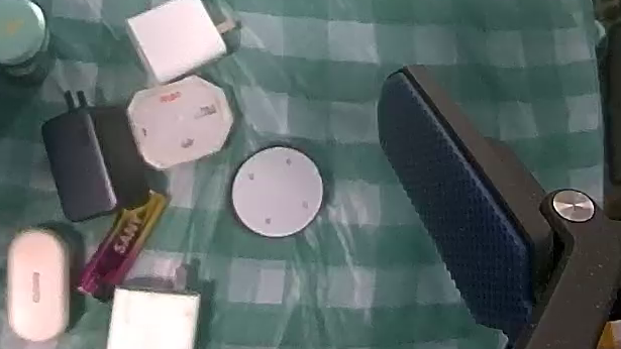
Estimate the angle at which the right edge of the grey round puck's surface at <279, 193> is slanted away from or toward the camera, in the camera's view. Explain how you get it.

Normal (right, down, forward): x=0.30, y=-0.10, z=-0.95
Result: Away by 15°

